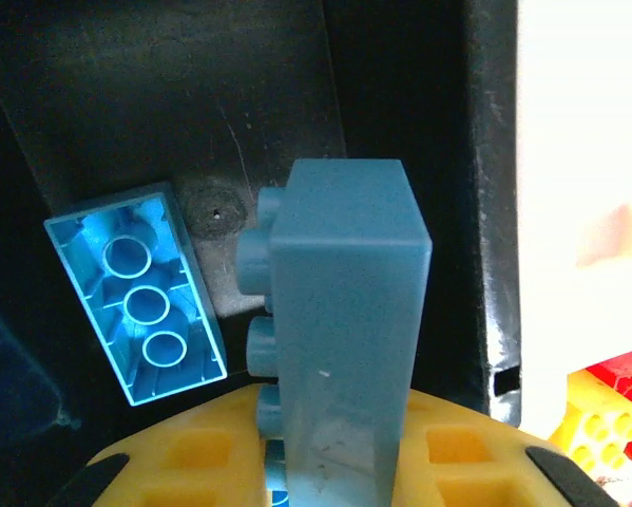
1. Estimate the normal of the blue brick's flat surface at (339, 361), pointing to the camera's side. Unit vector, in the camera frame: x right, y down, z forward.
(-0.06, 0.48, -0.87)
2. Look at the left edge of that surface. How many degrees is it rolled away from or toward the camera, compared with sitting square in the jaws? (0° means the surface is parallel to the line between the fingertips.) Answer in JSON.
{"direction": "away", "degrees": 3}
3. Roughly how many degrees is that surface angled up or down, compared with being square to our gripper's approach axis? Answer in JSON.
{"direction": "down", "degrees": 3}
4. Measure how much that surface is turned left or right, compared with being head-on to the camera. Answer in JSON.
{"direction": "left", "degrees": 1}
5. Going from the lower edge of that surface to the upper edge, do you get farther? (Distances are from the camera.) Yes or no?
No
